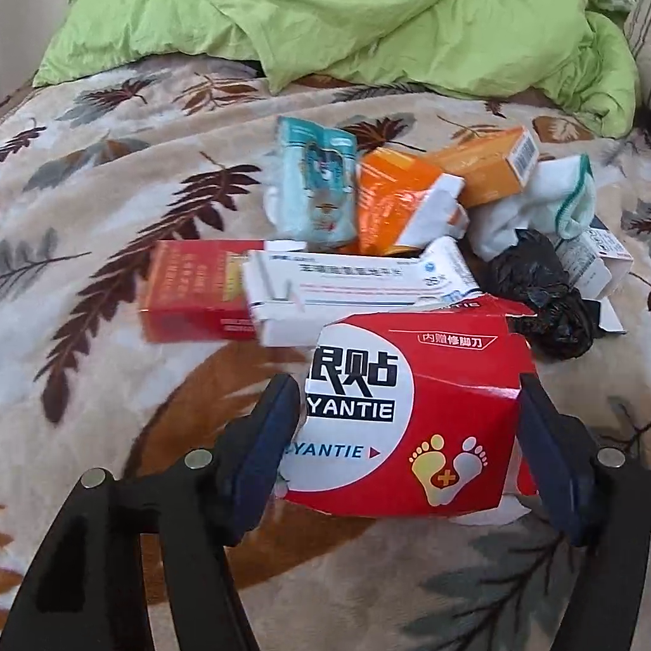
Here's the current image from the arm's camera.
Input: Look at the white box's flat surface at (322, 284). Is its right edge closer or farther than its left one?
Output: Farther.
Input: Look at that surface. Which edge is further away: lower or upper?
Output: Upper.
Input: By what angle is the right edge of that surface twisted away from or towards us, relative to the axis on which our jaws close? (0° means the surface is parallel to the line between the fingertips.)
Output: 23 deg away.
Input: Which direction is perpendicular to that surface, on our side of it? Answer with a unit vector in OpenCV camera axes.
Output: (0.28, -0.69, -0.67)
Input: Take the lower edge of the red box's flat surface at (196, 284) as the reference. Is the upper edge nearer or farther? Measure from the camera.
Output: Farther.
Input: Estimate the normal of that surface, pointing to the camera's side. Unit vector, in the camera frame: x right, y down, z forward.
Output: (0.11, -0.65, -0.75)
